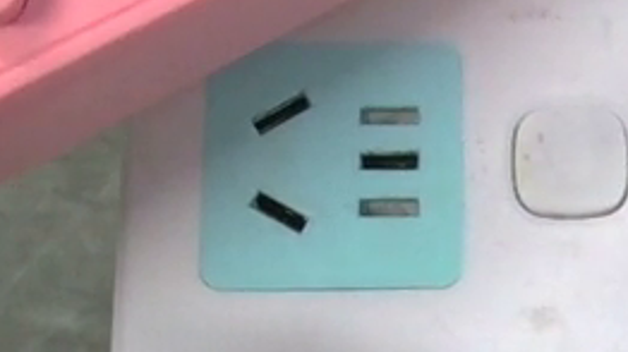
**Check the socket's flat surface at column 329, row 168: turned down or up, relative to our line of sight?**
up

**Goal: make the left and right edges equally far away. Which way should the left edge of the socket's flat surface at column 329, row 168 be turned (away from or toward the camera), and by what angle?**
turn it toward the camera by 6 deg

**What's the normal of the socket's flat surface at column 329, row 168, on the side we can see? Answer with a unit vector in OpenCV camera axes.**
x=-0.11, y=-0.27, z=-0.96

